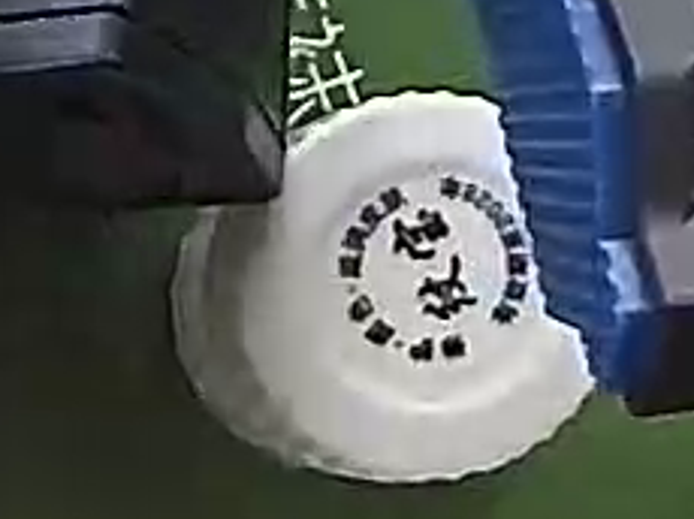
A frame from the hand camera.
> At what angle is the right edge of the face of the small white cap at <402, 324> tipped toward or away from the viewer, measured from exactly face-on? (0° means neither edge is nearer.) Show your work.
Normal (right, down, forward): x=0.27, y=-0.06, z=-0.96
Result: 17 deg away.
